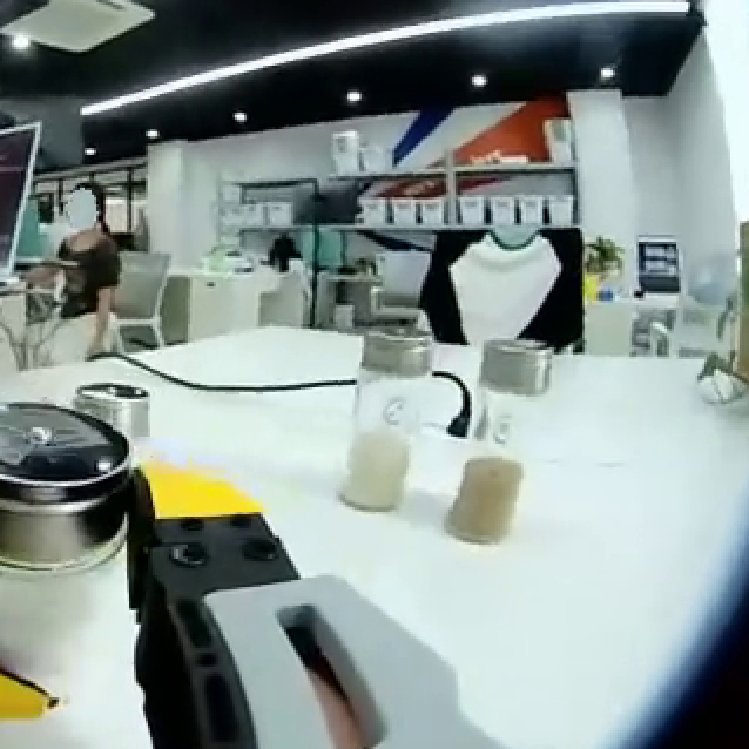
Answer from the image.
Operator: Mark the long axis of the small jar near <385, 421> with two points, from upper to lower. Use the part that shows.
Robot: <395, 330> and <368, 510>
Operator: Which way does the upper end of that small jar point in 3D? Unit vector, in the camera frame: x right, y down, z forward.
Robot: [0.07, -0.98, -0.21]
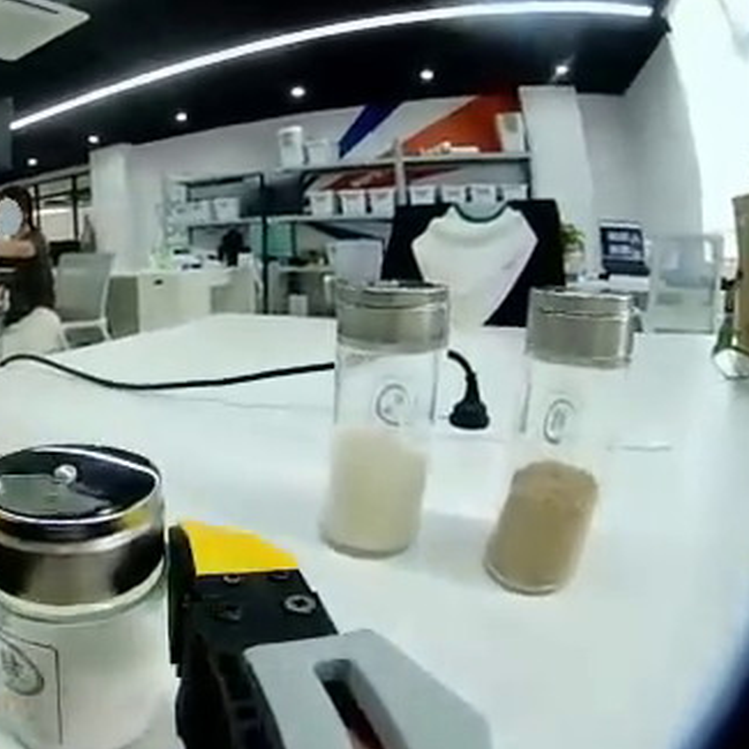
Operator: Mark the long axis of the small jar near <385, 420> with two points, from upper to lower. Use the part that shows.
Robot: <389, 282> and <363, 556>
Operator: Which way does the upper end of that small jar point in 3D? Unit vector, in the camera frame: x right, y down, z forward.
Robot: [0.03, -0.97, -0.24]
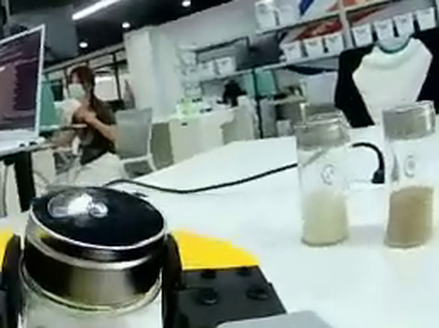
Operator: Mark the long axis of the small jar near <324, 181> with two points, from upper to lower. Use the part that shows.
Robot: <320, 117> and <322, 244>
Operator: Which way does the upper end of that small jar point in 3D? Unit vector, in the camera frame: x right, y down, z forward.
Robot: [-0.10, -0.98, -0.18]
